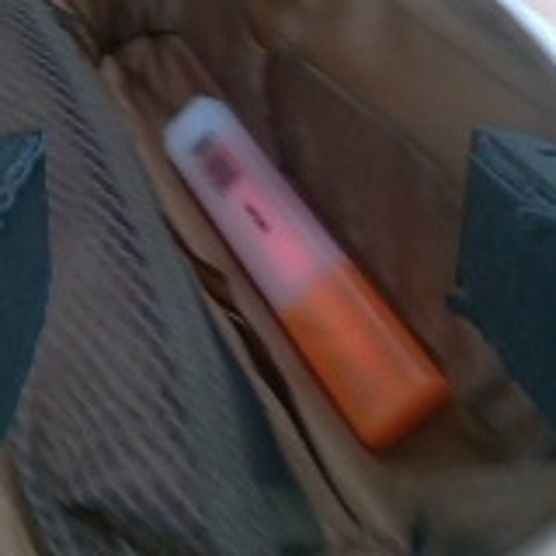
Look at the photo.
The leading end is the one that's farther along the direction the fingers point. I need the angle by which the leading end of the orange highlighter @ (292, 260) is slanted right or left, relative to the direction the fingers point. Left by 27 degrees
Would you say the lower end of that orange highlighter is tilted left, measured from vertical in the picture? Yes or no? No
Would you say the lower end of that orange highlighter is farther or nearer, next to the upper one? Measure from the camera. Nearer
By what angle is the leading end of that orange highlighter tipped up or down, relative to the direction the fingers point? Up by 22 degrees
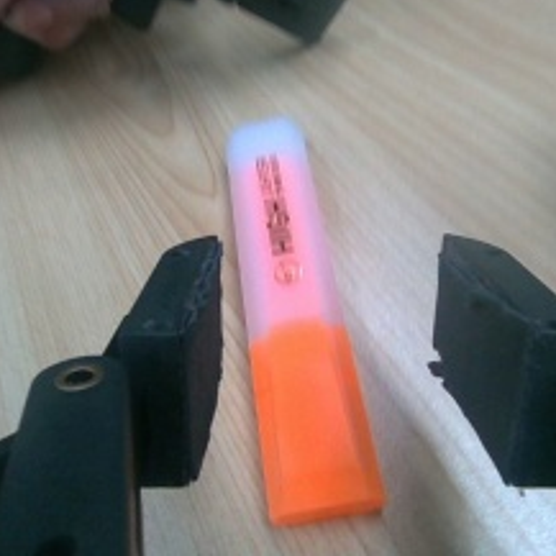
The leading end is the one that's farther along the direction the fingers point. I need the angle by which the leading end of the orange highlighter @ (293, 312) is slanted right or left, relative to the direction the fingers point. Left by 10 degrees
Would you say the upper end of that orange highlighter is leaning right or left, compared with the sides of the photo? Left
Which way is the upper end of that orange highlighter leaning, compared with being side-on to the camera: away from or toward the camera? Away
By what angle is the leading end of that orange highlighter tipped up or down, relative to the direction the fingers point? Up by 34 degrees
